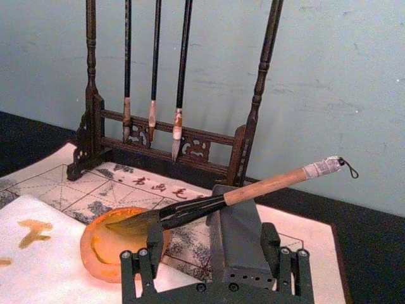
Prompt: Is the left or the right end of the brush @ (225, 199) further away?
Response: left

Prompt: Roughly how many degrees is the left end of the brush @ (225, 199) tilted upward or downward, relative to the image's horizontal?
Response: 17° down

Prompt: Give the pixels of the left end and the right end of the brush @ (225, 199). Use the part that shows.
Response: (107, 234) and (346, 161)

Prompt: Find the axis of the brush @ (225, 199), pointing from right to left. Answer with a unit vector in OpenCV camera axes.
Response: [-0.91, 0.33, 0.25]

